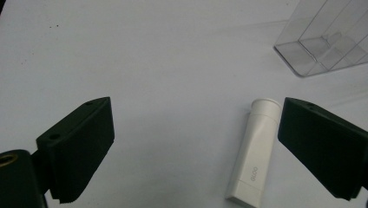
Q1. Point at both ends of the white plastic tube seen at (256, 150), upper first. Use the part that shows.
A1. (268, 98) and (242, 204)

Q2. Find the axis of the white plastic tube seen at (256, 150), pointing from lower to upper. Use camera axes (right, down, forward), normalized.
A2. x=0.41, y=-0.78, z=0.48

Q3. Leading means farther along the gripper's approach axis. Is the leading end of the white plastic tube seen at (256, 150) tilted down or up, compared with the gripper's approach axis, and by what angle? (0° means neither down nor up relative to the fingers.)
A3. 40 degrees up

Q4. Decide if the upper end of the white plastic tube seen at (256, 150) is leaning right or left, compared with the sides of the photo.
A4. right

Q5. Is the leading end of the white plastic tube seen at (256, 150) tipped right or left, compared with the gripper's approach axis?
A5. right

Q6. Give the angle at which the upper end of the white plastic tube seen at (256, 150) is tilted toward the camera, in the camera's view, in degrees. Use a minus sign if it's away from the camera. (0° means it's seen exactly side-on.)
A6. -26

